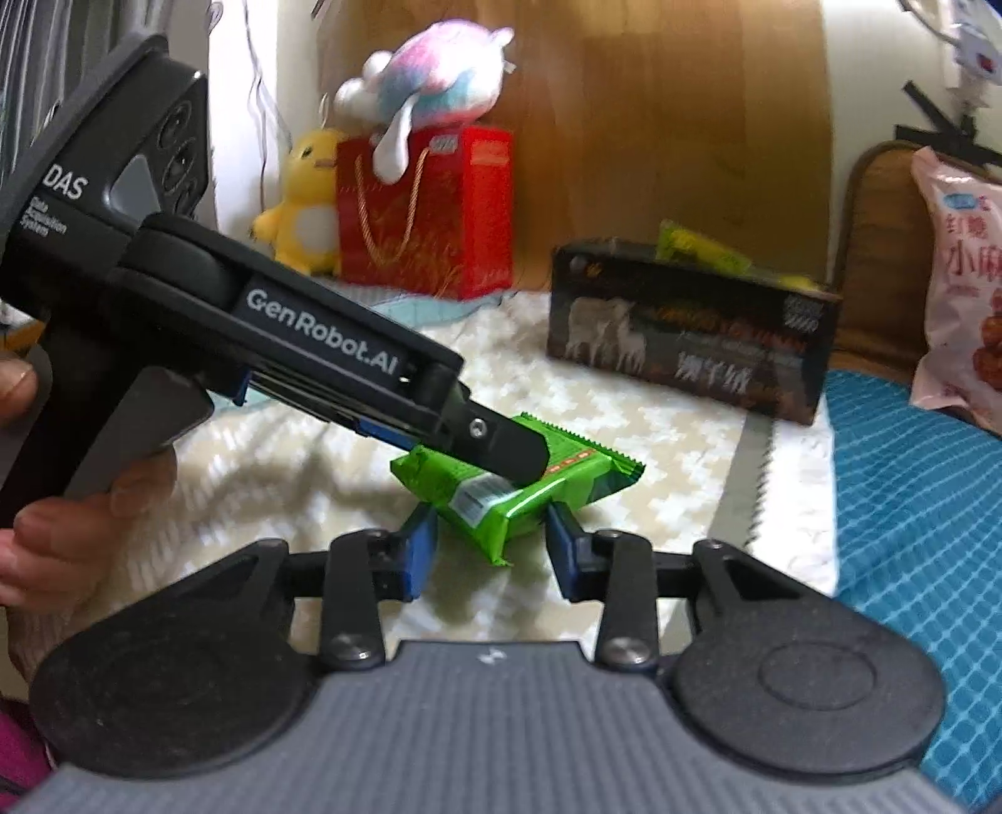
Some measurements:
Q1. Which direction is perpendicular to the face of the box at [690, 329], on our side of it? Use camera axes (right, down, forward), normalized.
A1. [-0.55, 0.34, -0.76]

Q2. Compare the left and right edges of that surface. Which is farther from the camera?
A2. the left edge

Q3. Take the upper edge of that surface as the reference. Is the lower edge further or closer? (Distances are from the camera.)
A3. further

